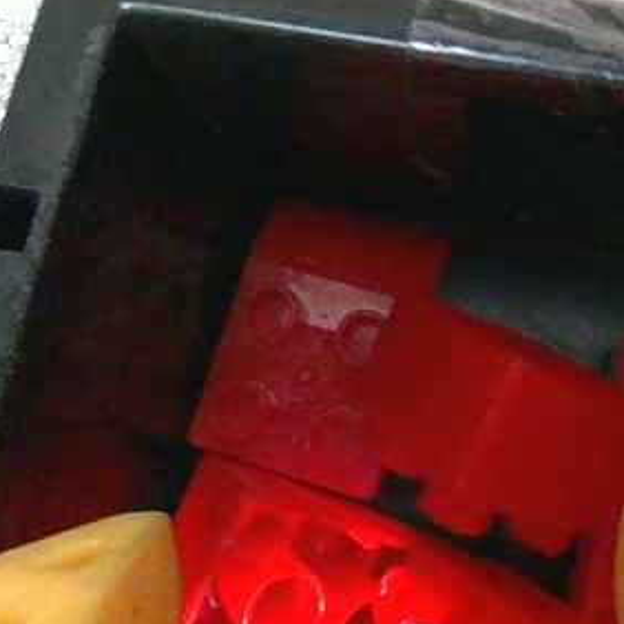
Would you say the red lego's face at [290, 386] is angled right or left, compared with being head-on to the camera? Left.
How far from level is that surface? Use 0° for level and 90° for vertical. 2 degrees.
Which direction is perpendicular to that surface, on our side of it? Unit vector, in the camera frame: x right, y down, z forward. [-0.15, -0.13, -0.98]
